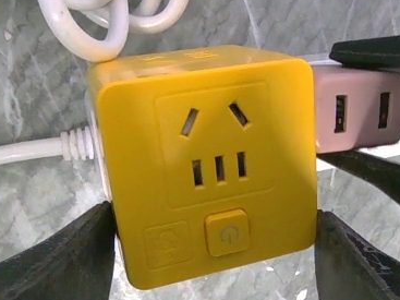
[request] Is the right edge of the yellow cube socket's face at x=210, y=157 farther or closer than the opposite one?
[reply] Farther.
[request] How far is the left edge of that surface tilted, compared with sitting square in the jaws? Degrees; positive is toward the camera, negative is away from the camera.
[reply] 19
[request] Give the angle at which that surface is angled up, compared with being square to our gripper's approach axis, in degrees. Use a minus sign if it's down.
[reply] 35
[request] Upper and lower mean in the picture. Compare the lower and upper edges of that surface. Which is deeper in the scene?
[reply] The lower edge.
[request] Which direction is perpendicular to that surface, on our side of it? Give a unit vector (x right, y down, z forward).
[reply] [0.24, 0.24, -0.94]
